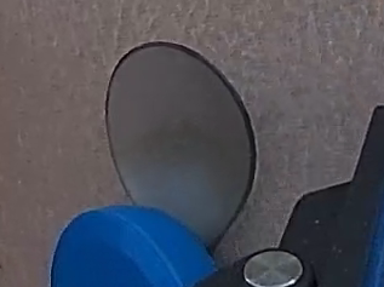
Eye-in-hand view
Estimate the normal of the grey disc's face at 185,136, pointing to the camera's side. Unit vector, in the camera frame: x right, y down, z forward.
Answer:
(-0.55, 0.08, -0.83)
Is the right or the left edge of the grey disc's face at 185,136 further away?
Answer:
The left edge.
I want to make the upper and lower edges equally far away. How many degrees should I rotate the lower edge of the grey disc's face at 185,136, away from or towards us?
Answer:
Turn it towards us by 5°.
